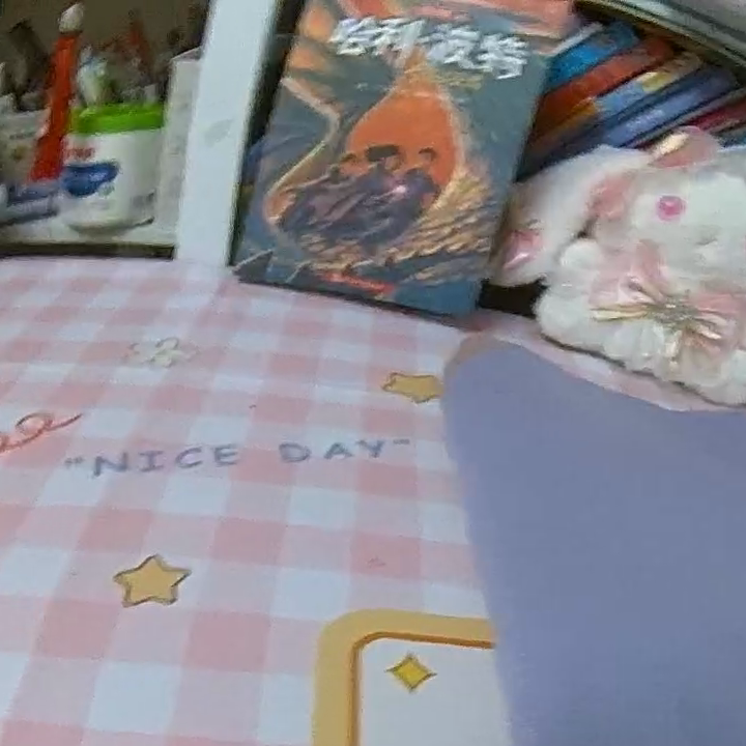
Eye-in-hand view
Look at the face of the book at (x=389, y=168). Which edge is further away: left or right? left
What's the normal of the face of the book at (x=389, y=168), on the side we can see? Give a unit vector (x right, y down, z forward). [-0.26, 0.12, -0.96]
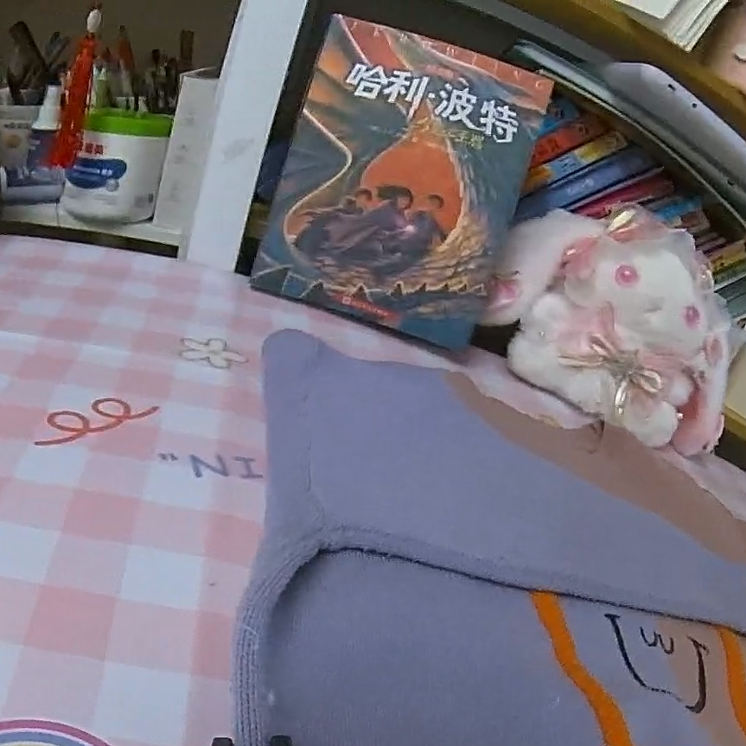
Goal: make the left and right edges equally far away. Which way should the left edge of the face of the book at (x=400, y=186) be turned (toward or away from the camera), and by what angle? turn it 1 deg toward the camera
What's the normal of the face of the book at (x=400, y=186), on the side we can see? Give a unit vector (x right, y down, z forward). [-0.06, 0.12, -0.99]
